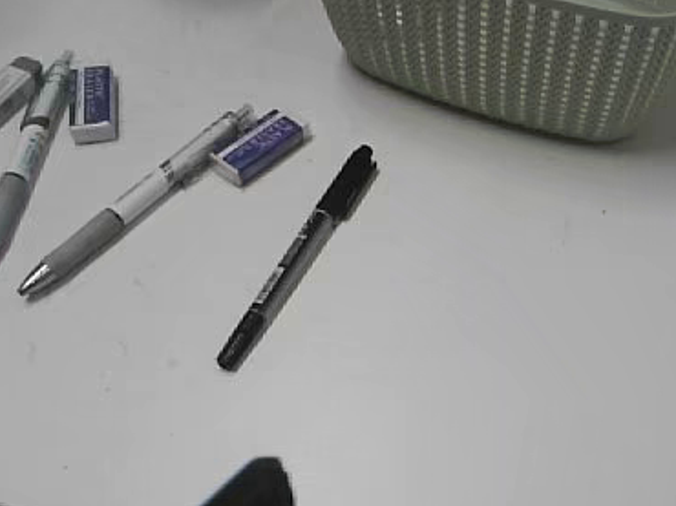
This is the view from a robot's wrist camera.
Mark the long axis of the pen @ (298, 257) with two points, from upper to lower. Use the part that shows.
(372, 149) and (222, 368)
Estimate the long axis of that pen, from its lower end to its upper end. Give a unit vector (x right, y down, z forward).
x=0.47, y=-0.72, z=0.51
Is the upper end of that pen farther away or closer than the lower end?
farther away
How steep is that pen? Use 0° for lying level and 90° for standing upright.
1°
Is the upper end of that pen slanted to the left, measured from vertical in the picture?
no
